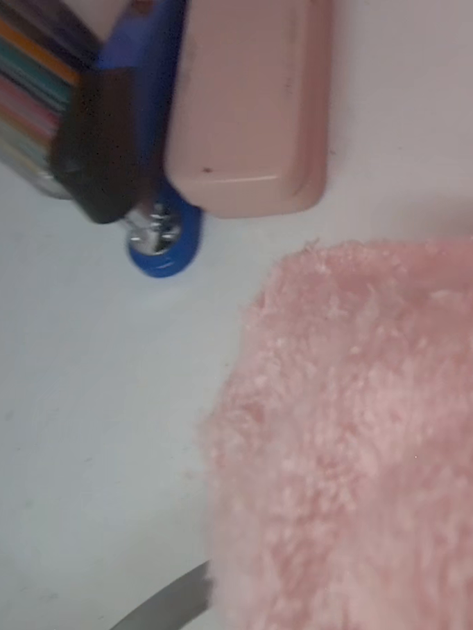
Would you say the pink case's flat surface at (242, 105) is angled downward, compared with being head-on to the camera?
No
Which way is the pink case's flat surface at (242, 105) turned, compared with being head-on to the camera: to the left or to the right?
Left
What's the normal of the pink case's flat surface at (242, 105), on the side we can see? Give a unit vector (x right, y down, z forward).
x=-0.47, y=-0.36, z=-0.81
